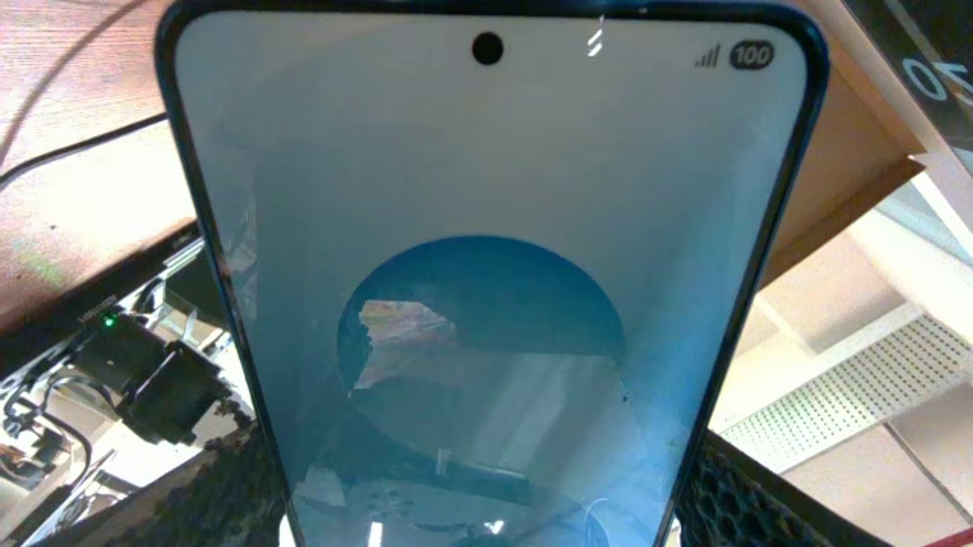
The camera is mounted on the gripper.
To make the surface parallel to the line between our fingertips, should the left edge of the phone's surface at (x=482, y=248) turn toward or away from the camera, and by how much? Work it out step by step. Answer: Normal (right, down, forward): x=-0.02, y=0.47, z=-0.88
Line between the fingertips: x=1.00, y=0.01, z=0.00
Result: turn it toward the camera by 1°
